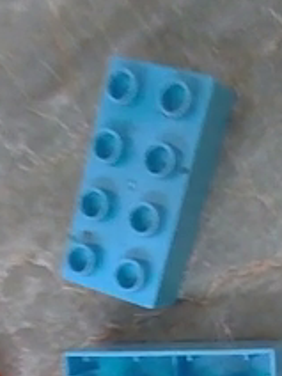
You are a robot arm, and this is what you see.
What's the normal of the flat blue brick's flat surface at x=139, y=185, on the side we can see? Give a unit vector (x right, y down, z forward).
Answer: [-0.42, -0.08, -0.90]
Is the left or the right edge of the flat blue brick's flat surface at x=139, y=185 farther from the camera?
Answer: the left edge
